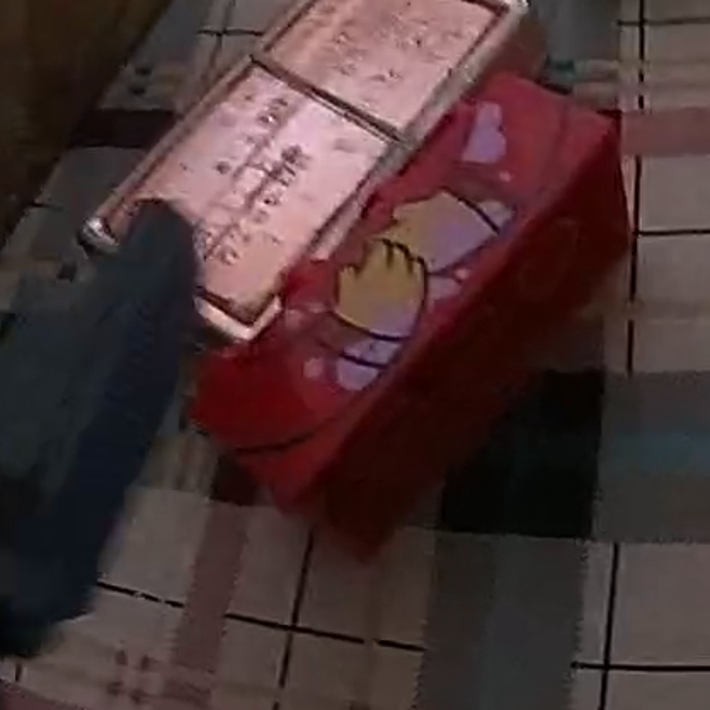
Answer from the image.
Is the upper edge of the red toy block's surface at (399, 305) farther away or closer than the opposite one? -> farther away
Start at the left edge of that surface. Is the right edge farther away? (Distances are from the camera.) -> no
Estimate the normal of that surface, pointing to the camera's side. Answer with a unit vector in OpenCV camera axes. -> x=-0.29, y=-0.41, z=-0.86
